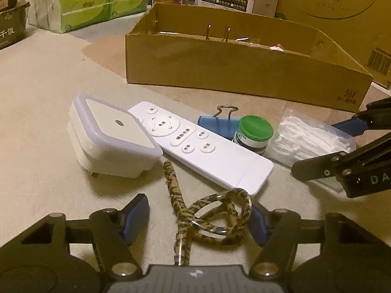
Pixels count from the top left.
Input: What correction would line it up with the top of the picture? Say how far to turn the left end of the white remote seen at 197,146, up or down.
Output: turn it 30° down
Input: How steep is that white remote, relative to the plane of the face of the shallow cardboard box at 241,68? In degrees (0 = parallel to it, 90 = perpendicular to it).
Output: 39°
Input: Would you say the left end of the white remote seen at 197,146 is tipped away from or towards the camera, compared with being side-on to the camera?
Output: away
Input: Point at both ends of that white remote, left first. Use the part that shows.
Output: 130,107 and 264,184
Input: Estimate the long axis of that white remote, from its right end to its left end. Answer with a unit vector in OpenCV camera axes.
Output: x=-0.77, y=-0.45, z=0.46
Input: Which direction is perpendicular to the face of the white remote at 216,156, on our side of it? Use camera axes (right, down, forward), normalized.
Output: x=-0.02, y=-0.69, z=-0.72
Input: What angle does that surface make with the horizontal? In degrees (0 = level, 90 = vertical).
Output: 8°
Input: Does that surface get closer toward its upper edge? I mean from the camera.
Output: no
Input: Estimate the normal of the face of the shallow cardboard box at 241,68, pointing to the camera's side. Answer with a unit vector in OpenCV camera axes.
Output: x=-0.02, y=0.71, z=-0.70
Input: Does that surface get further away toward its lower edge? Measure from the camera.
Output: yes
